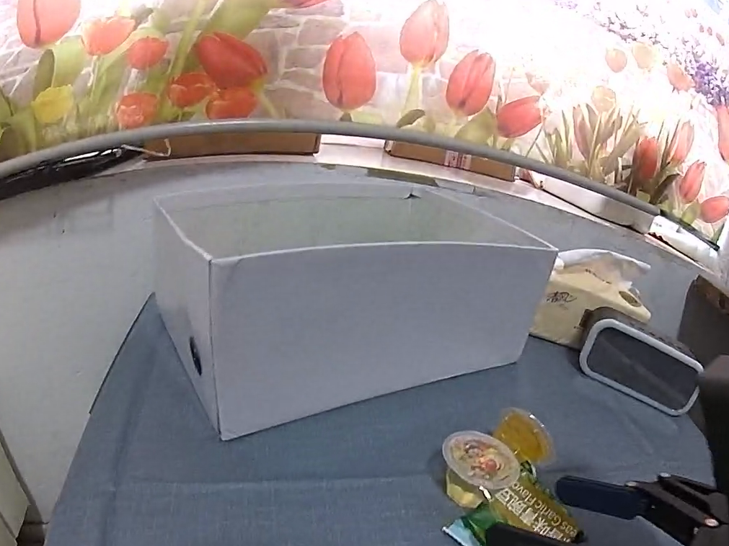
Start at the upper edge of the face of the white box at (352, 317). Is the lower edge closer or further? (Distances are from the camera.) further
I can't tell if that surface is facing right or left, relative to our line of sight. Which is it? right
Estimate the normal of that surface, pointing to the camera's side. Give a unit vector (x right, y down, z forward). x=0.53, y=0.38, z=-0.76
